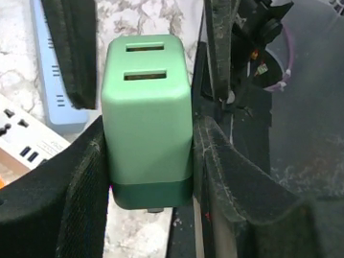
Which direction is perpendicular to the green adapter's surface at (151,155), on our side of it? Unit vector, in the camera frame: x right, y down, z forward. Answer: [0.04, 0.51, -0.86]
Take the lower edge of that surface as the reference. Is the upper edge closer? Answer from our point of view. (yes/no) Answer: Yes
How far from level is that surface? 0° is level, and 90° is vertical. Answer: 63 deg
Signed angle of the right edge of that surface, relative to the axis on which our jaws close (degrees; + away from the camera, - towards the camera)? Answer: 2
